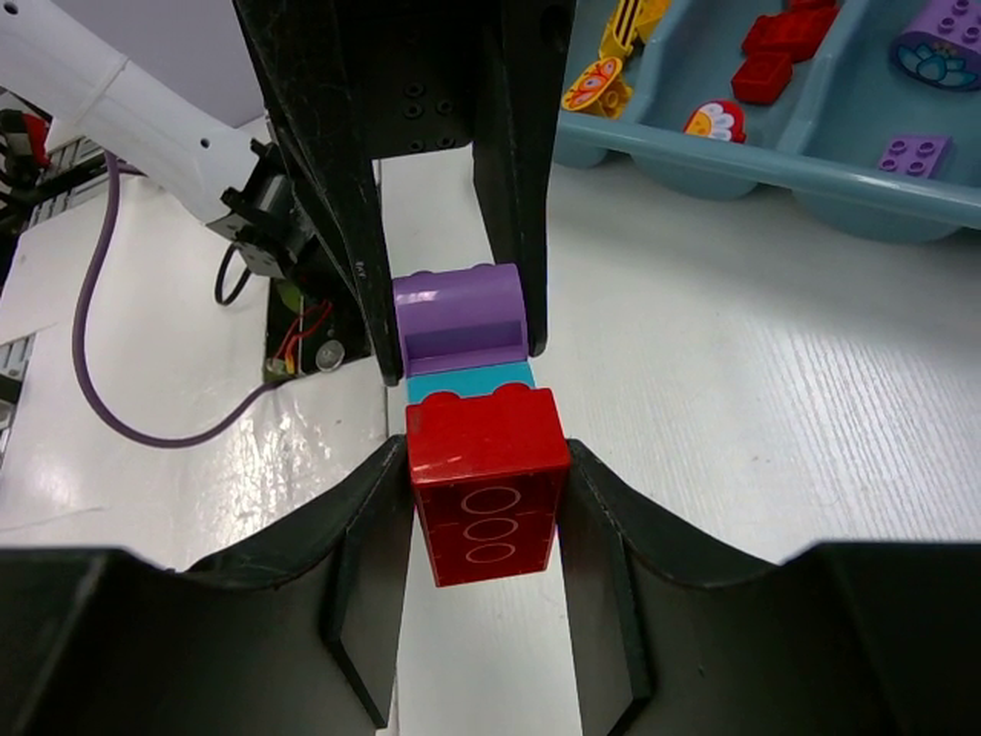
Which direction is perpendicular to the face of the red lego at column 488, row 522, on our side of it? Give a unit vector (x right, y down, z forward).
x=0.12, y=0.79, z=-0.60

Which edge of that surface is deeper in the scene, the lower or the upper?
lower

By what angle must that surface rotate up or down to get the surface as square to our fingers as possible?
turn it up by 4°

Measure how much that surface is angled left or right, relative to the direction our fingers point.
right by 7°

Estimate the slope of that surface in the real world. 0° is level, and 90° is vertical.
81°

